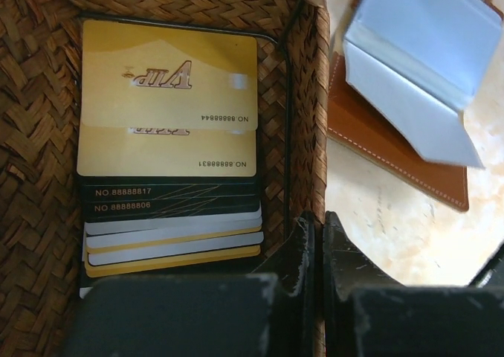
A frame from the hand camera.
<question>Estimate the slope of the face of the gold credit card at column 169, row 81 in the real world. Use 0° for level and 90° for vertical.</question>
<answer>4 degrees</answer>
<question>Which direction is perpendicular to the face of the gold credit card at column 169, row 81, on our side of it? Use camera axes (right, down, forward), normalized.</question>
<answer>x=0.02, y=0.02, z=-1.00</answer>
